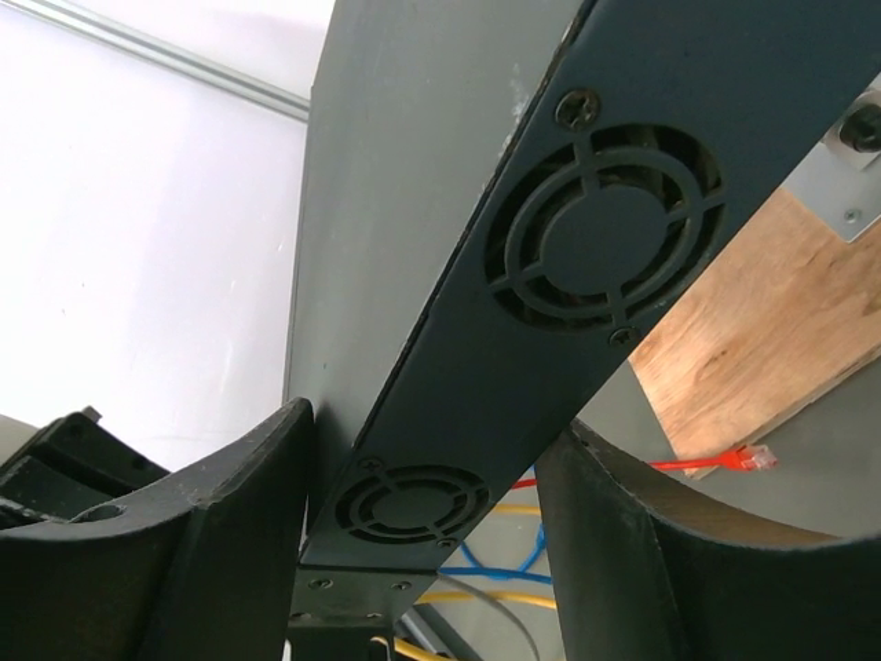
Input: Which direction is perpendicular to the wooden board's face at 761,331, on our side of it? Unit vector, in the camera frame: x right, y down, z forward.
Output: x=-0.88, y=-0.23, z=-0.41
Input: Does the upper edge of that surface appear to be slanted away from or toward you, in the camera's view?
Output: Away.
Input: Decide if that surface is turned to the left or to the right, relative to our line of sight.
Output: Left.
